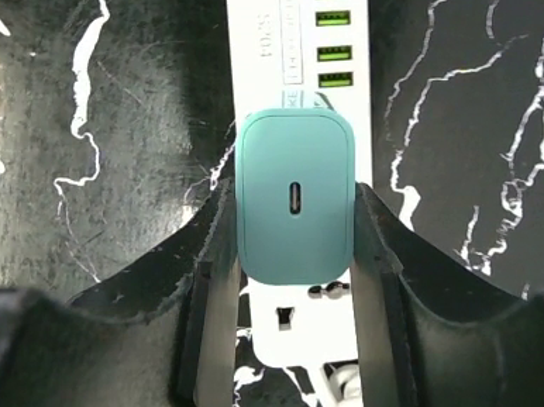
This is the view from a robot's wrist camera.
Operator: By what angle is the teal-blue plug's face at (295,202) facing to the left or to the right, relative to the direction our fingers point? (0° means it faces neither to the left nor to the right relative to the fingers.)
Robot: 0 degrees
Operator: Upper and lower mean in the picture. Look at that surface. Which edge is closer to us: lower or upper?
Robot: The upper edge
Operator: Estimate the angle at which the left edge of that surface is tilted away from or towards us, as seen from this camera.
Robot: 1 degree away from us
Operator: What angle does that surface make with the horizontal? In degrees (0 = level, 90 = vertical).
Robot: 7 degrees
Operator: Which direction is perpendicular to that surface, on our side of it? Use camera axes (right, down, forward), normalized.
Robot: x=-0.05, y=0.29, z=-0.95
